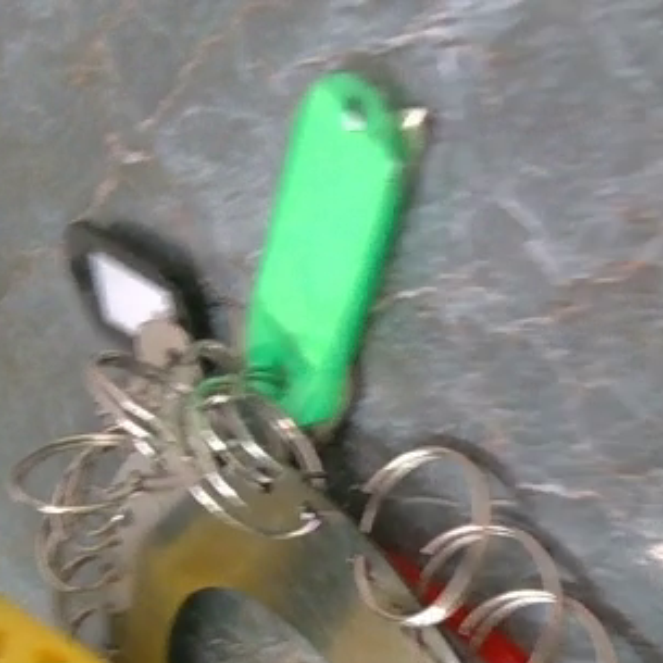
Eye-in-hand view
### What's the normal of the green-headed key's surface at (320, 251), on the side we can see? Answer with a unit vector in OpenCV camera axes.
x=-0.82, y=0.08, z=-0.57

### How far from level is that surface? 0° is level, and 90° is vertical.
1 deg

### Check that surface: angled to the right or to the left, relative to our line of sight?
Left

